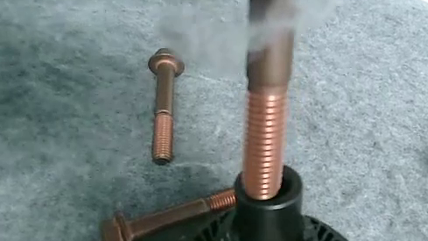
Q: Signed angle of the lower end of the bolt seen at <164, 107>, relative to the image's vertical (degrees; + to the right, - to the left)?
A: -3
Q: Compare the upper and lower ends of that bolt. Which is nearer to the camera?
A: the lower end
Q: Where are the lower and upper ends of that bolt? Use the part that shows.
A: <161, 164> and <167, 48>
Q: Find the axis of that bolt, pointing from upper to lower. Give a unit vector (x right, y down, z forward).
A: (0.02, 0.81, -0.59)
